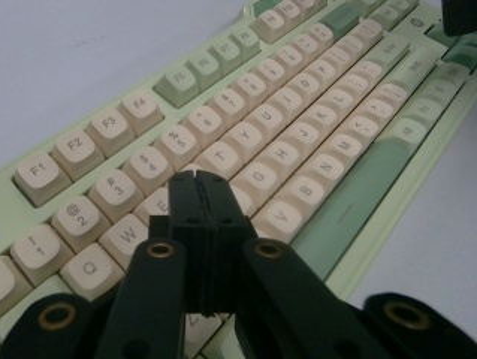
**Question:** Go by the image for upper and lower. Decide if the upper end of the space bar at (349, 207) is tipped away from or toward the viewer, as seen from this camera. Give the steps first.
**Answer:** Ends: upper (399, 142); lower (304, 265)
Axis, lower to upper (right, down, forward): [0.60, -0.56, 0.57]
Result: Away.

